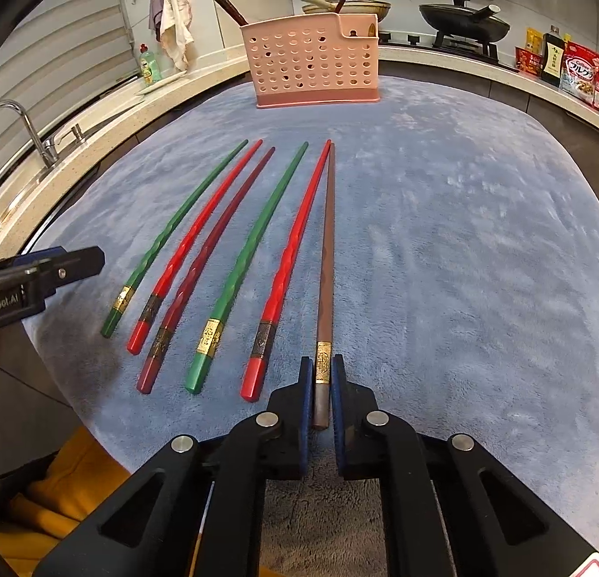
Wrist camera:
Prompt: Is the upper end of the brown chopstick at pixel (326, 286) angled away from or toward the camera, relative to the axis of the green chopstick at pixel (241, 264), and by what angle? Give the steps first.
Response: Ends: upper (332, 143); lower (320, 429)
Axis, lower to upper (right, down, forward): [0.09, -0.82, 0.56]
Other ends: upper (307, 142); lower (190, 392)
Other axis, lower to upper: [0.24, -0.81, 0.54]
Result: 1° away

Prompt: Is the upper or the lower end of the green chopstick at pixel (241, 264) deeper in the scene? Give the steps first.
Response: Ends: upper (307, 142); lower (190, 392)
Axis, lower to upper (right, down, forward): [0.24, -0.81, 0.54]
Result: upper

